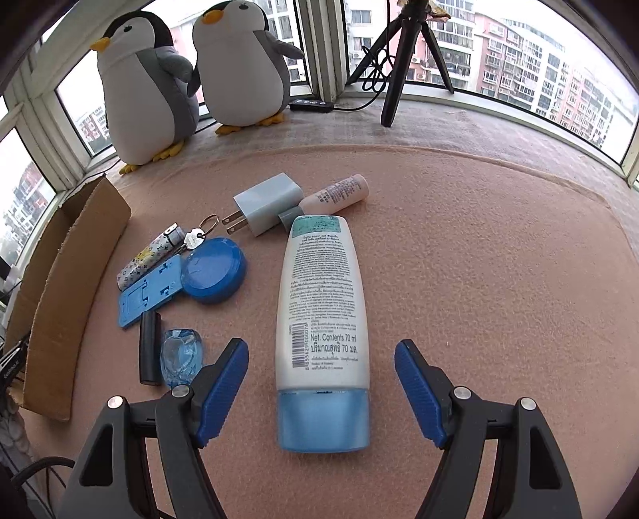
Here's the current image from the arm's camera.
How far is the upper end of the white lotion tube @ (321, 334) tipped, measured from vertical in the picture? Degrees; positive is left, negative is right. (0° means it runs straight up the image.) 2
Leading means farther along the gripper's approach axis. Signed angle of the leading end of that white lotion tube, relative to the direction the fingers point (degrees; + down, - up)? -43
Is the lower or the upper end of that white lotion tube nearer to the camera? The lower end
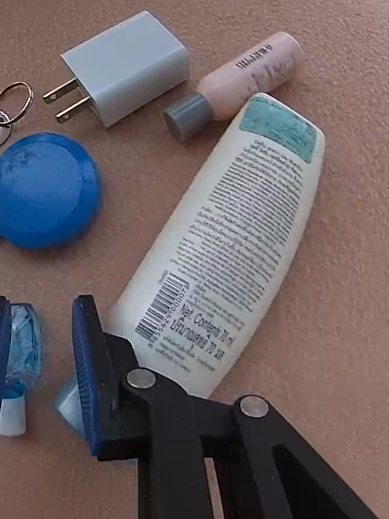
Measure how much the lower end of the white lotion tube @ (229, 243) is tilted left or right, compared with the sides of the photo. 28° left
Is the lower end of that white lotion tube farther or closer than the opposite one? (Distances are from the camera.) Closer
